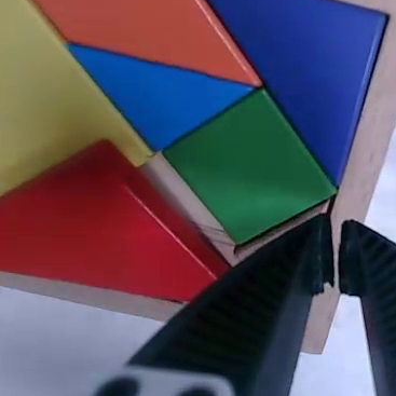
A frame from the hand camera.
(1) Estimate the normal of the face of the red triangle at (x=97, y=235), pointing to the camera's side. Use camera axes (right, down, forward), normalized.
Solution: x=-0.27, y=0.51, z=-0.82
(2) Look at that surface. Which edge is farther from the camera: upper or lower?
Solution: lower
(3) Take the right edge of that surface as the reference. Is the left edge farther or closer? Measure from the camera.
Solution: farther
